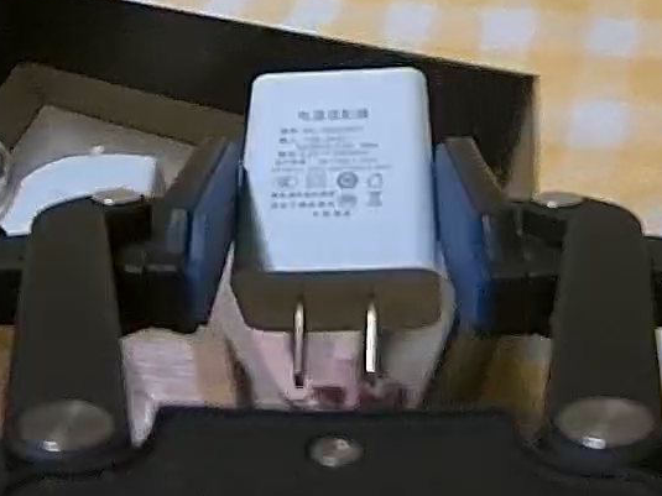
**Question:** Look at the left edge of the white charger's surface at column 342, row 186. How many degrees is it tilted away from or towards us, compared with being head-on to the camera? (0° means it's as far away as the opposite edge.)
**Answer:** away by 5 degrees

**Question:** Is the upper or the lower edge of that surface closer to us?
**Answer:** lower

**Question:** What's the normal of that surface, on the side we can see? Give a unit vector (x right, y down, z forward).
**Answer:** x=-0.08, y=-0.55, z=-0.83

